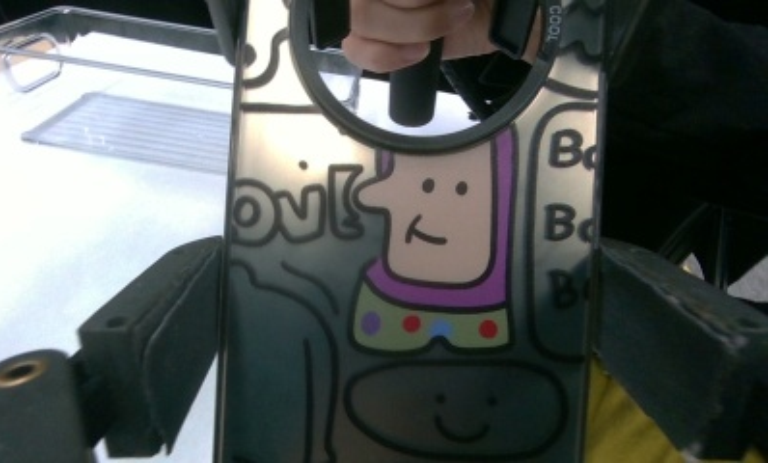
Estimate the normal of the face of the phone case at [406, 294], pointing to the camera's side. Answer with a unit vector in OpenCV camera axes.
(0.06, -0.01, -1.00)
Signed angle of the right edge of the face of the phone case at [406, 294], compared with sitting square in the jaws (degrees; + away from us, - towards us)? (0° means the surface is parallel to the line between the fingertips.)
0
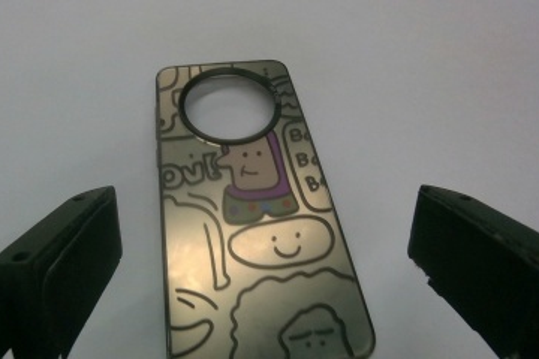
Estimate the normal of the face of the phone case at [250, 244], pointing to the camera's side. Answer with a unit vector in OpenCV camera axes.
(0.13, -0.50, -0.86)
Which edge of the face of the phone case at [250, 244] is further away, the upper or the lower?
upper
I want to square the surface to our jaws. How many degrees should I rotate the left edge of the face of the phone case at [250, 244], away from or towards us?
turn it away from us by 2 degrees
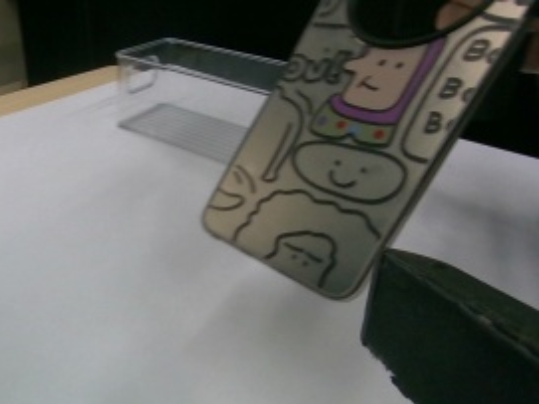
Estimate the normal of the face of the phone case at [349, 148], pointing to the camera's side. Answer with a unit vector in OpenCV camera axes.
(-0.35, -0.31, -0.88)
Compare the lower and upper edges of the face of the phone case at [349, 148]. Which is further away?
upper
